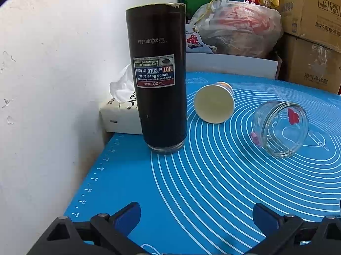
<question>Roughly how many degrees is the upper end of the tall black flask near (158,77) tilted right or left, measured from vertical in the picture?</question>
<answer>4° left</answer>
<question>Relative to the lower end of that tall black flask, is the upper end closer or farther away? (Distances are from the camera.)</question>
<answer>closer</answer>
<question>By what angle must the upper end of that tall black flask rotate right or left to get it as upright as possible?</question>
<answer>turn it 1° left</answer>
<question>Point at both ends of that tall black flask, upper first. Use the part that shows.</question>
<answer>(155,4) and (165,153)</answer>
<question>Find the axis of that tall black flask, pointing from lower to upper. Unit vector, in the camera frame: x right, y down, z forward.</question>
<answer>(-0.07, -0.84, -0.53)</answer>
